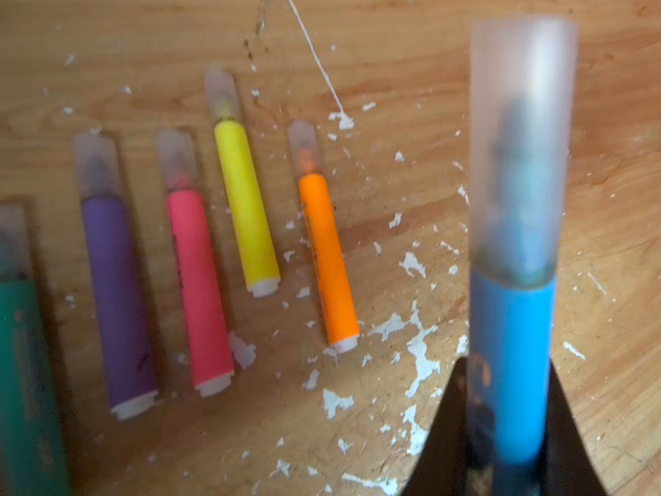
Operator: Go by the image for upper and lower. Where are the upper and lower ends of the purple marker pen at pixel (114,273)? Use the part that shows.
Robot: (94,133) and (135,416)
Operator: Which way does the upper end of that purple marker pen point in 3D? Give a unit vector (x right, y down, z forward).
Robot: (-0.30, -0.92, 0.24)
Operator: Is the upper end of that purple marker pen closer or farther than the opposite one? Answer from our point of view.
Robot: farther
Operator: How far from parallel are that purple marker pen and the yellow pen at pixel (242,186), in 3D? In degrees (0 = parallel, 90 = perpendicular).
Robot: 2°
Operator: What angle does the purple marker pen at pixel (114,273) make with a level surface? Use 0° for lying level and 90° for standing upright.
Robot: 1°
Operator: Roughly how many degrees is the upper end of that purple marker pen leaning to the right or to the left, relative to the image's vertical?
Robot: 8° to the left
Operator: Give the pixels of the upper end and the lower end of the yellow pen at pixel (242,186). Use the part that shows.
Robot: (215,70) and (267,295)
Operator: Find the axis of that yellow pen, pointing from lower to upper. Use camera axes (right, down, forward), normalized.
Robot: (-0.29, -0.93, 0.22)
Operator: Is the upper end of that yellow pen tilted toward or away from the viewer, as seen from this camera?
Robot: away from the viewer
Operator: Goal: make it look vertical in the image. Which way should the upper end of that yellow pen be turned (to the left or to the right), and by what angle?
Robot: turn it 13° to the right
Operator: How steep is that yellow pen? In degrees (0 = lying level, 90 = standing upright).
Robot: 0°
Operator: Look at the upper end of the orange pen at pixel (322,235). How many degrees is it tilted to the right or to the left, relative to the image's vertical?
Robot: 12° to the left
